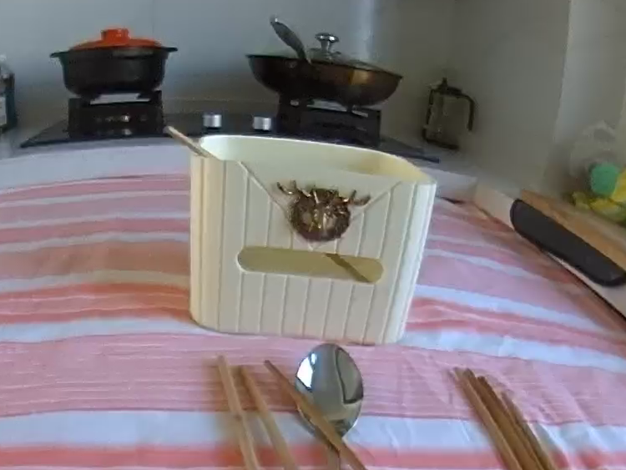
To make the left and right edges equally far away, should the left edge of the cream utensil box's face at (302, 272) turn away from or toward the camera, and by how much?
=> Turn it away from the camera by 5 degrees.
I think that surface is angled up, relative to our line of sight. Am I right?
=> No.
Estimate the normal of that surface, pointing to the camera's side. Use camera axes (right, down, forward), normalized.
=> (0.09, 0.32, -0.94)
